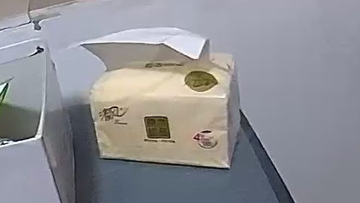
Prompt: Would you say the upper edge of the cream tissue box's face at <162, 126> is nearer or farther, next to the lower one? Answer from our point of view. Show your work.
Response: Normal (right, down, forward): (-0.20, 0.47, -0.86)
Result: Nearer.

